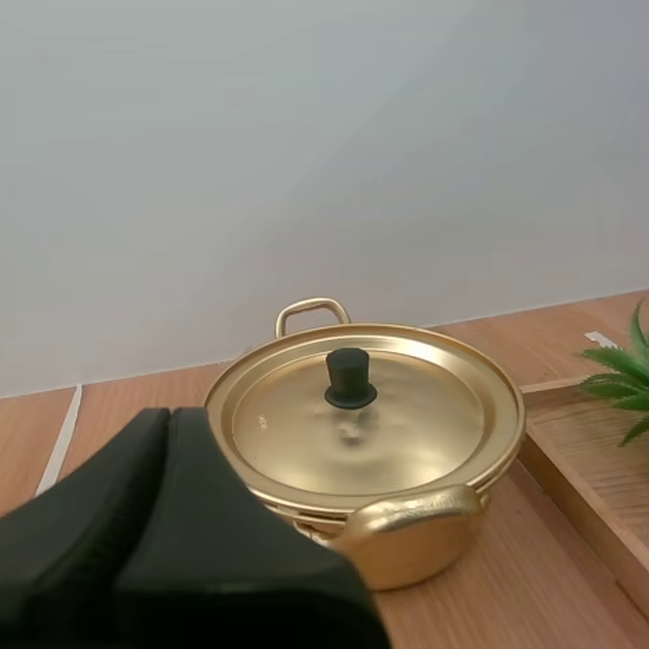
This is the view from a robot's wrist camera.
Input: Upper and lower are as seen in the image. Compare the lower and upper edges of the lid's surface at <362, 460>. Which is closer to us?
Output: Lower
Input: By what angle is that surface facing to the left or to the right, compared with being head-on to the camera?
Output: Left by 6 degrees
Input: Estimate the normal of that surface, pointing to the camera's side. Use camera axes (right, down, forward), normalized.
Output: [-0.12, -0.89, -0.45]
